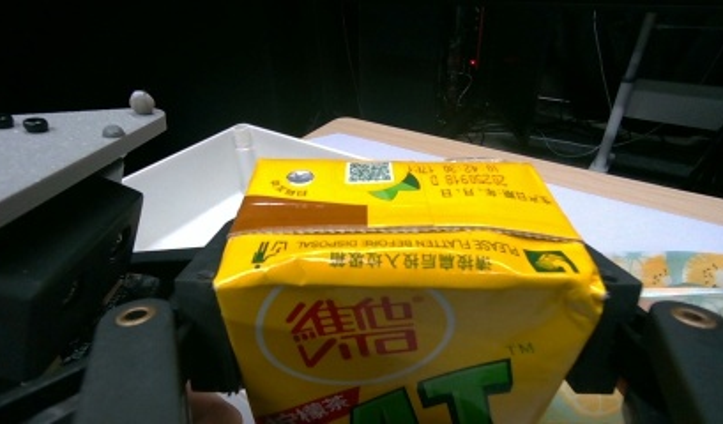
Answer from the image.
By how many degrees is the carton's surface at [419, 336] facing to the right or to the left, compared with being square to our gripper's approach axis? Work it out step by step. Normal (right, down, forward): x=0.01, y=0.56, z=-0.83
Fingers: x=-0.02, y=-0.31, z=0.95
Result: 0°
